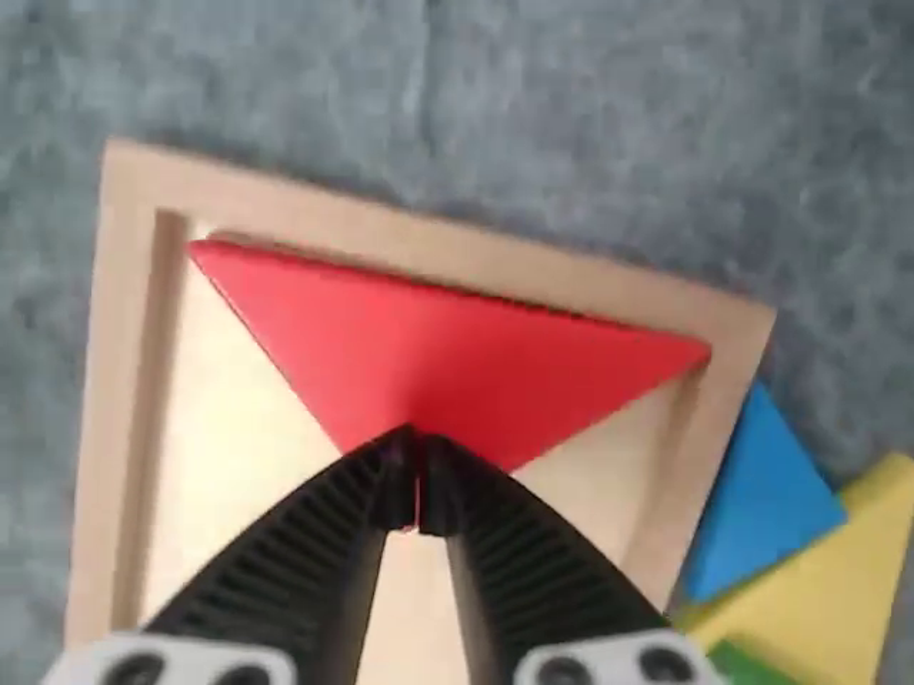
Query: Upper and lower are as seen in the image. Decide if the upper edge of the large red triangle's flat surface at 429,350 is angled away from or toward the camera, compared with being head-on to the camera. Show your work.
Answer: Normal (right, down, forward): [-0.02, 0.29, -0.96]
Result: toward the camera
